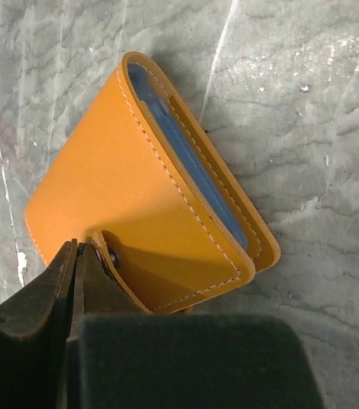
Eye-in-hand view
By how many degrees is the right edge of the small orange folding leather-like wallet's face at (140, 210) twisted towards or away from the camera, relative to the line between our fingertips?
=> towards the camera by 51 deg
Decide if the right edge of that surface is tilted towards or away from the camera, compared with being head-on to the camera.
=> towards the camera
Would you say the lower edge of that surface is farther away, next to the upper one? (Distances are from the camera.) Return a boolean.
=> true
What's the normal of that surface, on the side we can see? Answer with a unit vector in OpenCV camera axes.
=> (-0.63, 0.29, -0.72)
